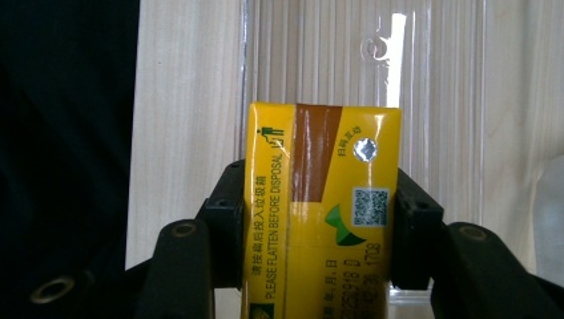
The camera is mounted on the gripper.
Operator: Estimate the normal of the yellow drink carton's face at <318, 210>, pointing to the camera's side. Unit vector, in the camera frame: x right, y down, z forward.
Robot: (0.01, 0.02, -1.00)
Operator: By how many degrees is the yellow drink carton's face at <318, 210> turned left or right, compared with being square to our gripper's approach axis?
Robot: 0 deg
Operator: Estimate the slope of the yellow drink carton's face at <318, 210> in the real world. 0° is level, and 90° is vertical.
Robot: 3 deg
